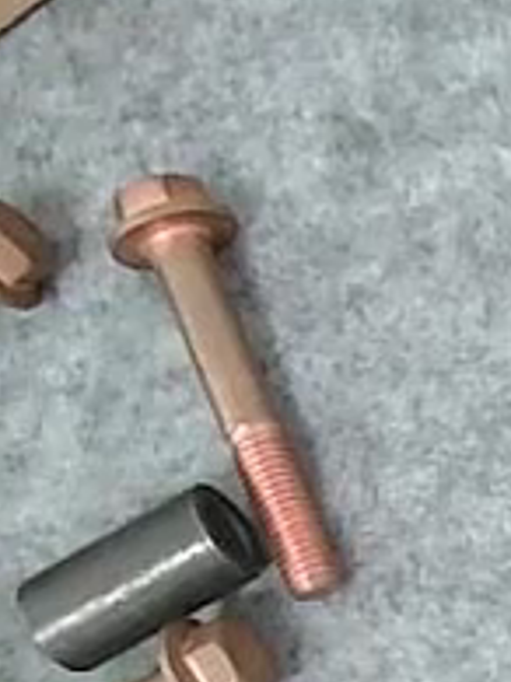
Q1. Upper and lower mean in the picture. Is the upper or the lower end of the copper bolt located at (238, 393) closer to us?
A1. the lower end

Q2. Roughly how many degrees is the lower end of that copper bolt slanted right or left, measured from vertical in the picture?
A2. right by 23°

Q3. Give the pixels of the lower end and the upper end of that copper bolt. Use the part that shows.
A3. (324, 595) and (146, 177)

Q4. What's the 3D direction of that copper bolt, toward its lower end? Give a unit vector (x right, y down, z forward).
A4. (0.32, 0.87, -0.38)

